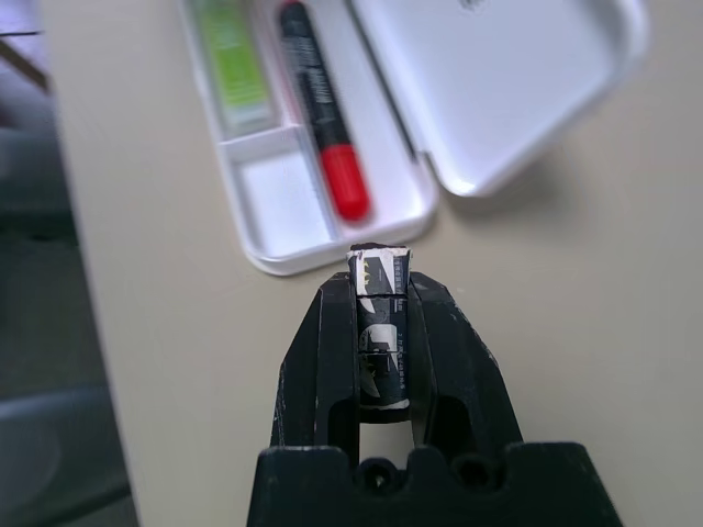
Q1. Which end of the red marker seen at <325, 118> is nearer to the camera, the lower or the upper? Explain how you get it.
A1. Ends: upper <286, 1>; lower <359, 220>
Axis, lower to upper (right, down, forward): (-0.29, -0.92, 0.24)
Result: the lower end

